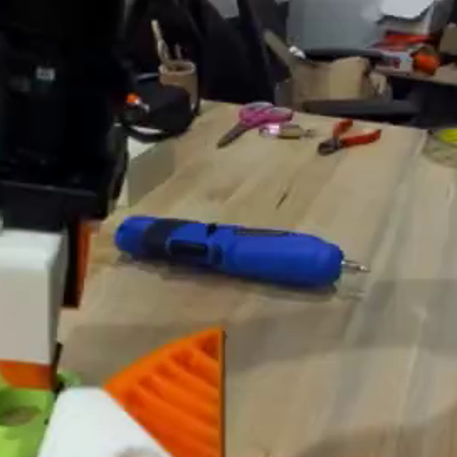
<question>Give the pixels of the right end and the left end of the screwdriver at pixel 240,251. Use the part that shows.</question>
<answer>367,269 and 115,234</answer>
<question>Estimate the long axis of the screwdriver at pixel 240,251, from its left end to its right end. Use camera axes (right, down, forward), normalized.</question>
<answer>x=0.95, y=0.12, z=-0.28</answer>
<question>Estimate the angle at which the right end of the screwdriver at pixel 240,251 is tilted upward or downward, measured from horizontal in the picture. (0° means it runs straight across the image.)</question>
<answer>downward by 8°</answer>
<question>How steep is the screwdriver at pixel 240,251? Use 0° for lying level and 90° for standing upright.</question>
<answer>2°</answer>
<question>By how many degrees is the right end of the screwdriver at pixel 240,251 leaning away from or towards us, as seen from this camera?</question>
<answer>towards us by 16°</answer>
